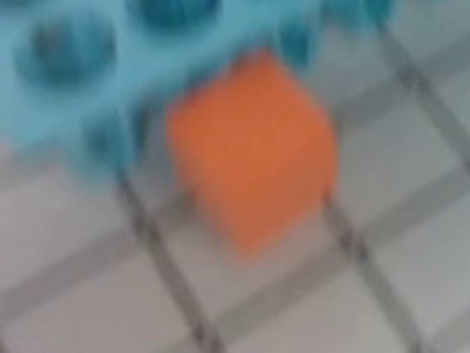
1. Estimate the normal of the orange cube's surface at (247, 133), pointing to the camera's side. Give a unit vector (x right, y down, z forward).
x=-0.10, y=-0.49, z=-0.86
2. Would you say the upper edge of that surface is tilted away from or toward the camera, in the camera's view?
Away.
